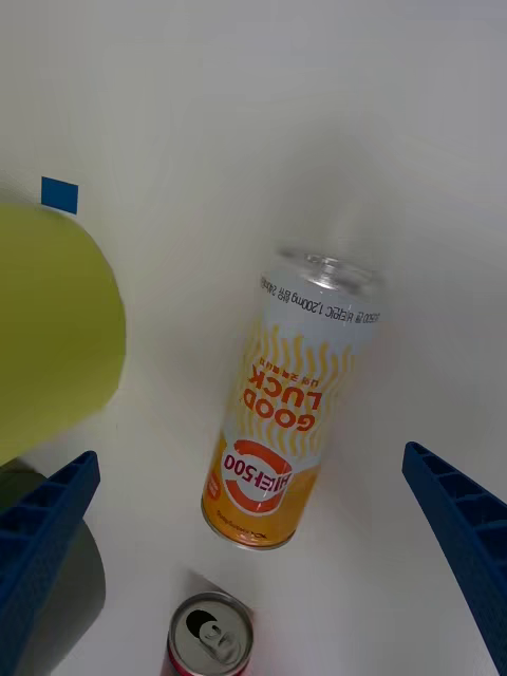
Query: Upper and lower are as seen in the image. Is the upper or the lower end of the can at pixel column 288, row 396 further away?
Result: Lower
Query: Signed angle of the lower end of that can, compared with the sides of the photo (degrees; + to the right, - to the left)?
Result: -18
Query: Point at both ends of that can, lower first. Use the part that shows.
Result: column 239, row 545 and column 333, row 256
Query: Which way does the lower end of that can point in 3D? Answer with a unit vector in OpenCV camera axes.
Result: [-0.25, 0.90, 0.35]
